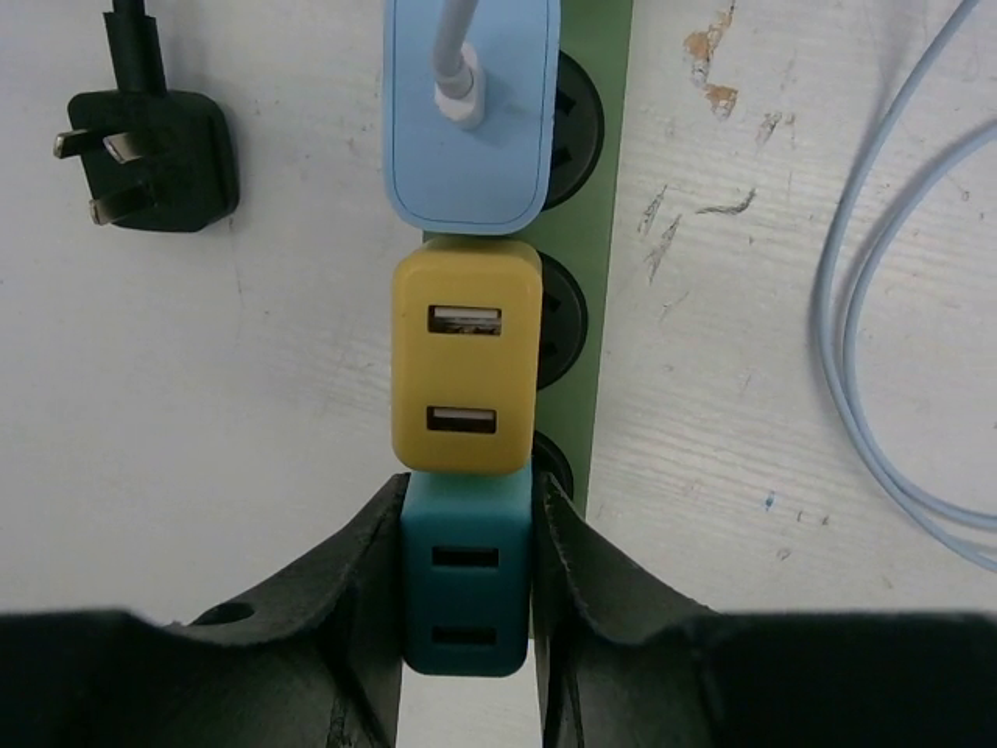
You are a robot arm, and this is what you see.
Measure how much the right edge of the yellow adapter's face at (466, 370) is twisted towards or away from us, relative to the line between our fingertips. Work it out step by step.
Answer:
Normal (right, down, forward): x=0.00, y=0.29, z=-0.96
Line between the fingertips: x=1.00, y=0.00, z=0.00
Result: 0°
